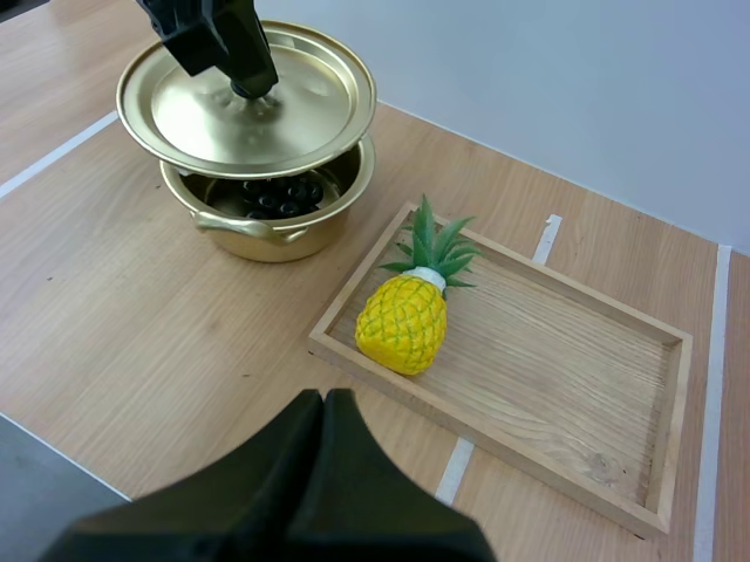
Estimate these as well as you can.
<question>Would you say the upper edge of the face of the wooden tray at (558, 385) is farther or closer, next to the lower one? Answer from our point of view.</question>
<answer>Farther.</answer>
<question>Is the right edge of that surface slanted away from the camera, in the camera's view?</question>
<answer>Yes.</answer>
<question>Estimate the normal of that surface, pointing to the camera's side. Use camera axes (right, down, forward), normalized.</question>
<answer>x=0.09, y=-0.55, z=-0.83</answer>
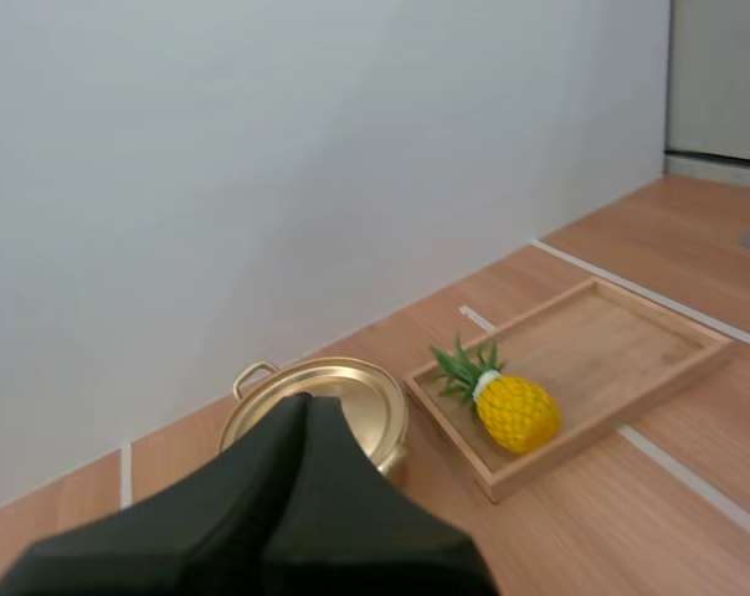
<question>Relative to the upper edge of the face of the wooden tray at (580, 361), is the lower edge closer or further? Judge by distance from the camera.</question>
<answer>Closer.</answer>
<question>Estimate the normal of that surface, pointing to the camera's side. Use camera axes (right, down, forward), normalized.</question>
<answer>x=-0.26, y=-0.80, z=-0.53</answer>
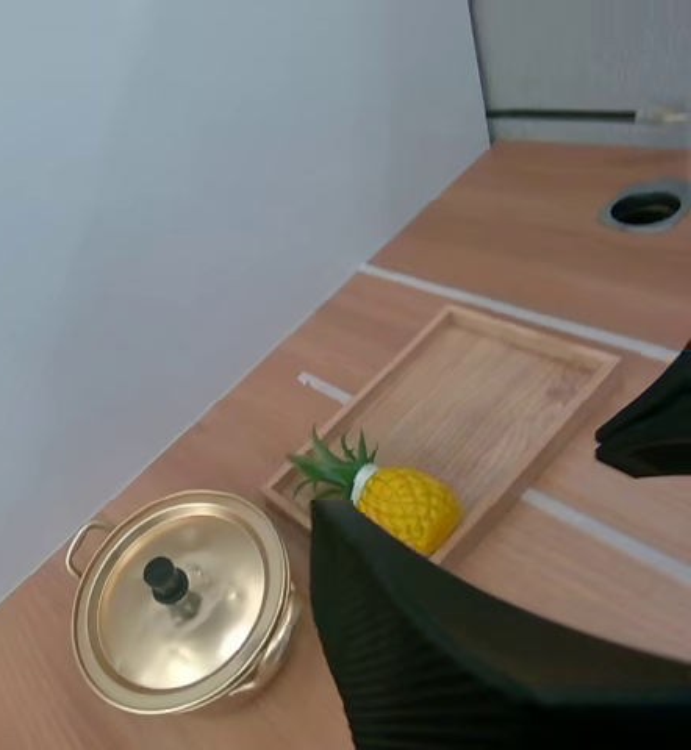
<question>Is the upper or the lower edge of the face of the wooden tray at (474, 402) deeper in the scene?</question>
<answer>Upper.</answer>
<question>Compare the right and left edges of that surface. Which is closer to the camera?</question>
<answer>Right.</answer>
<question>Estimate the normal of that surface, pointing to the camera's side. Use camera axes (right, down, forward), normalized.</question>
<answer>x=-0.27, y=-0.66, z=-0.70</answer>
